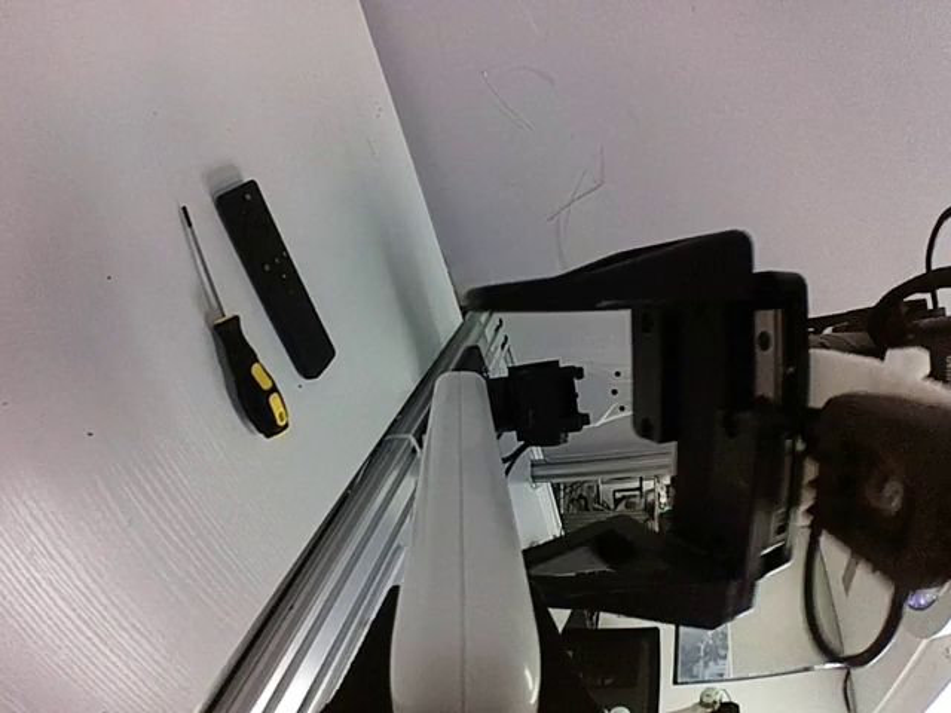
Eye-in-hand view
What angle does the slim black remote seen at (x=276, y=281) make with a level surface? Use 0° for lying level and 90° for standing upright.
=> 0 deg
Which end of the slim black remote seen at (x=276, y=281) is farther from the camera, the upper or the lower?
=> lower
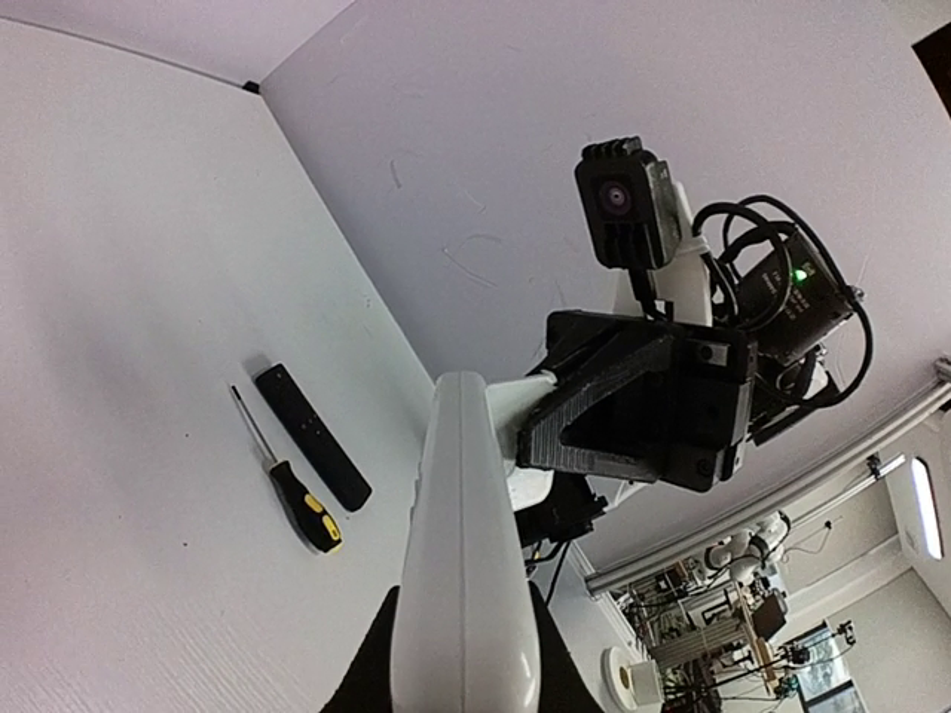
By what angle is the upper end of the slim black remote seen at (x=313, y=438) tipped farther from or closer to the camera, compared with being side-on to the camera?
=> 5 deg closer
